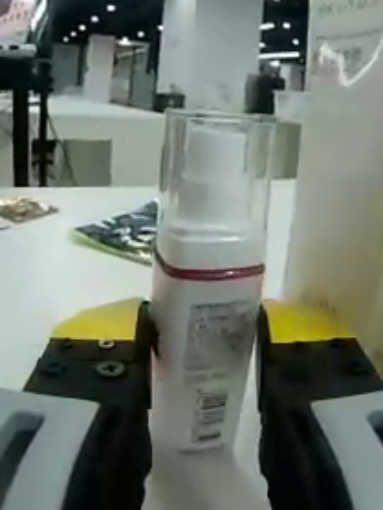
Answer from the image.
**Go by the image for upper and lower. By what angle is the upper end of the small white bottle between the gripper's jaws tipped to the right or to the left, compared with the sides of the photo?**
4 degrees right.

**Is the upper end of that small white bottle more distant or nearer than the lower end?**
Nearer.

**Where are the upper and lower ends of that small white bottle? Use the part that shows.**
217,113 and 196,451

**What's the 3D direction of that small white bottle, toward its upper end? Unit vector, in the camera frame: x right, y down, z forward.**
(0.05, -0.97, -0.25)

